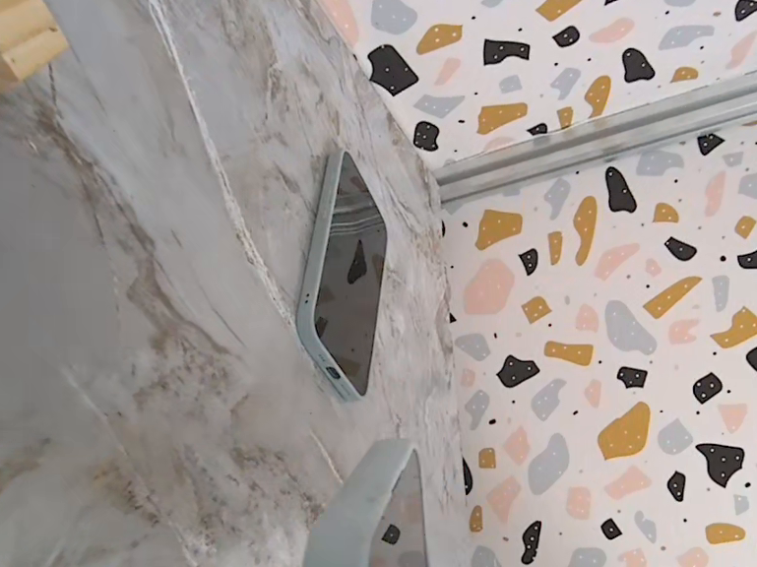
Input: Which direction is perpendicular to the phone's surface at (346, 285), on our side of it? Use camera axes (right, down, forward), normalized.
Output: x=0.89, y=-0.22, z=-0.39
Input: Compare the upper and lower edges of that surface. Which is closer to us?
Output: Lower.
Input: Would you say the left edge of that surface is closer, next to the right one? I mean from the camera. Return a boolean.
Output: True
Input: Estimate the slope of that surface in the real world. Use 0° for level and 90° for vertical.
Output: 2 degrees.
